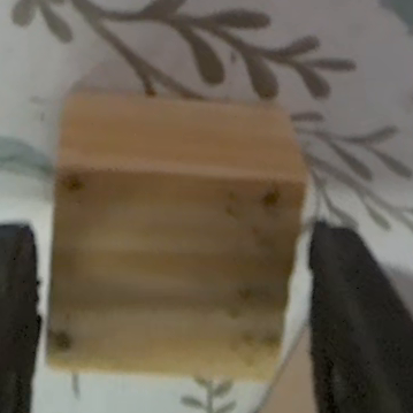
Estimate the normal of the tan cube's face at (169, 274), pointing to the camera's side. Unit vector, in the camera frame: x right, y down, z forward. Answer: x=0.10, y=0.65, z=-0.76
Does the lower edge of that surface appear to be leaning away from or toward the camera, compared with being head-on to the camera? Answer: Away
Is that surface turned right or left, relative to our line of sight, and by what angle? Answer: 5° right
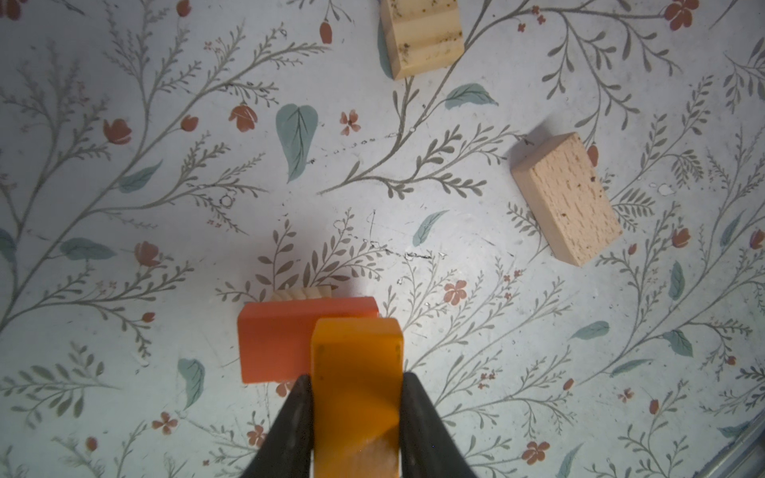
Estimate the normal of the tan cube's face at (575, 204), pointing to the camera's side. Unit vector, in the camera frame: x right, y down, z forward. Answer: x=0.18, y=0.19, z=-0.97
